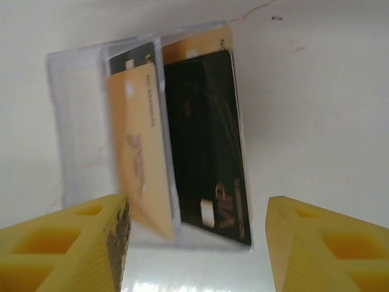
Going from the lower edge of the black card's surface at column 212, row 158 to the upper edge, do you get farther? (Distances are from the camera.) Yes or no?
no
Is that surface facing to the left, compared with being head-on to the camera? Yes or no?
yes
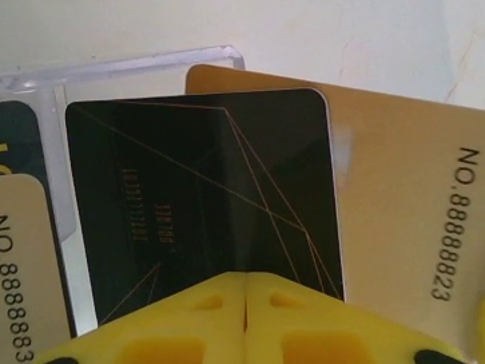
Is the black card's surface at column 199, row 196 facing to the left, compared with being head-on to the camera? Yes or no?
yes
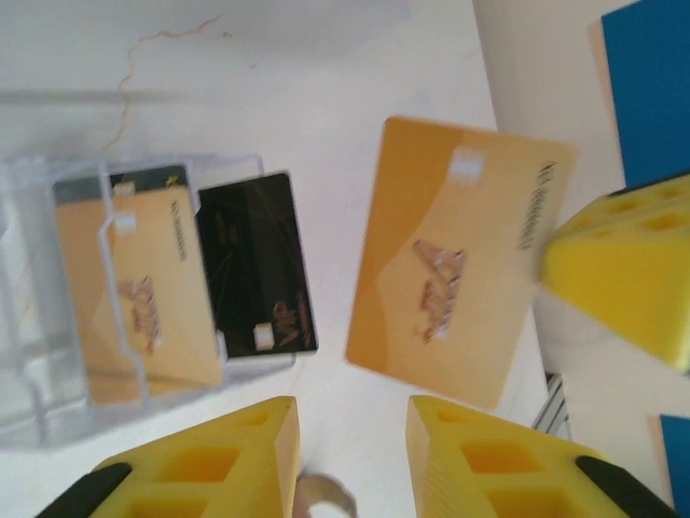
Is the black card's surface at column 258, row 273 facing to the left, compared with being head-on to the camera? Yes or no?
yes
